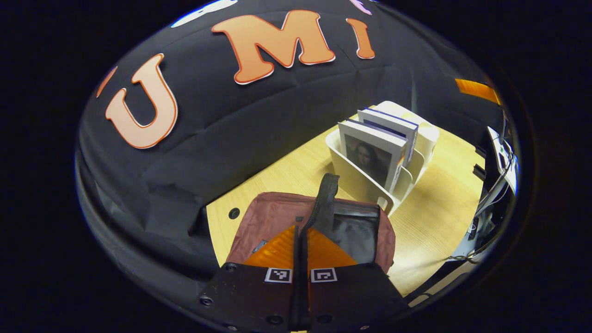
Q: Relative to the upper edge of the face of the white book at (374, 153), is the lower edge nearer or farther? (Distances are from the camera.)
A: Farther.
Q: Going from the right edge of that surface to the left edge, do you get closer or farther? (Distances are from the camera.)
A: Farther.
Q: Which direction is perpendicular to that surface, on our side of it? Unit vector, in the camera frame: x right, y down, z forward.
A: [-0.82, 0.54, -0.21]
